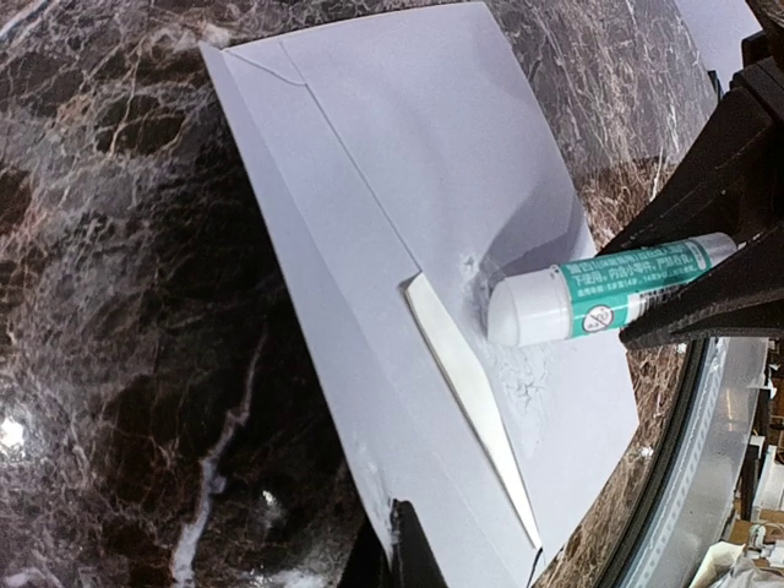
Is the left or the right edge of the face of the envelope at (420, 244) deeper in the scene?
Right.
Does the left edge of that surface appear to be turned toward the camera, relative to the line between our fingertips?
Yes.
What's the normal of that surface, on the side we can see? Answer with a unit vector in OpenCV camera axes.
x=0.56, y=-0.02, z=-0.83
